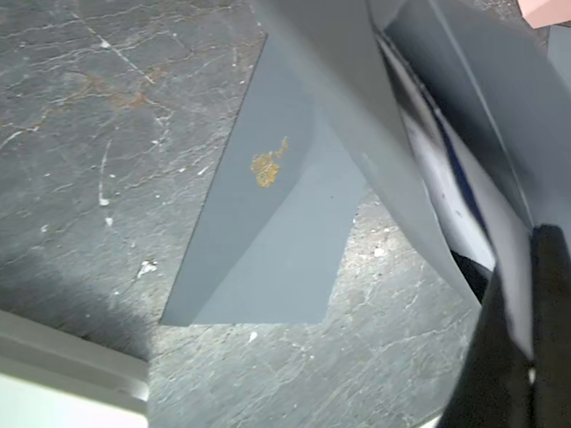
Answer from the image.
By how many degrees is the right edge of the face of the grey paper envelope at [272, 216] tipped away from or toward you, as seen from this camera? 11 deg away.
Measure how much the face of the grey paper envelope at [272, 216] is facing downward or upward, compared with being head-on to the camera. 19 deg down.
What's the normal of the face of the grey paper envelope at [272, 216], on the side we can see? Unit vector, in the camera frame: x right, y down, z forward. (0.20, 0.32, -0.93)
